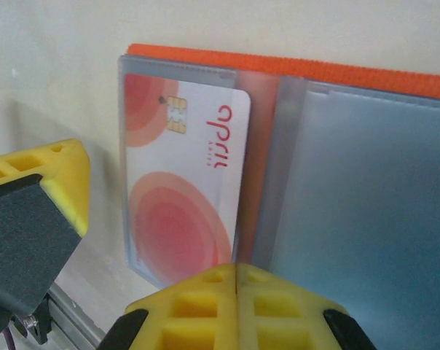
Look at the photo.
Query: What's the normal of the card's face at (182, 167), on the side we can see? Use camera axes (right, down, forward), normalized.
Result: (-0.58, 0.23, -0.78)
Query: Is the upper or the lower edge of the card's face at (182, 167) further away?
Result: lower
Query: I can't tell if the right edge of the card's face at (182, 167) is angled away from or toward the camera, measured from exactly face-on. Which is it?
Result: toward
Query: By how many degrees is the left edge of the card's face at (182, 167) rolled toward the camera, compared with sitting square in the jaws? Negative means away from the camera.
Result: -33
